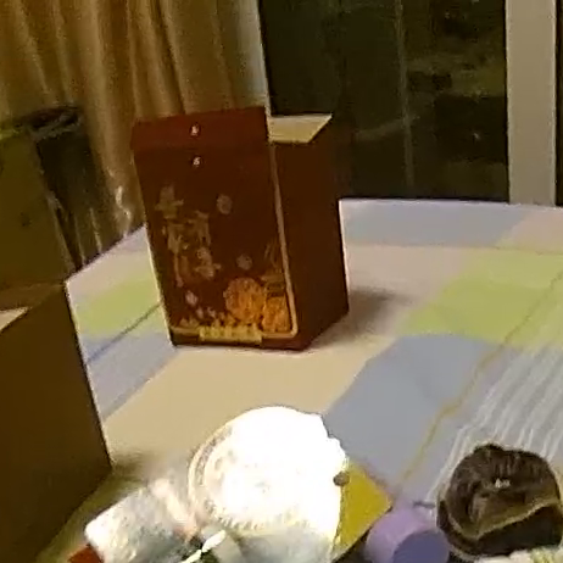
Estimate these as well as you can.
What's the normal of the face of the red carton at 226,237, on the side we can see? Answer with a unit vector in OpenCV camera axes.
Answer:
(-0.50, 0.35, -0.79)
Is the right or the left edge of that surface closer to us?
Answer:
The right edge
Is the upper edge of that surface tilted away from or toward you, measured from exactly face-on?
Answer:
Toward me
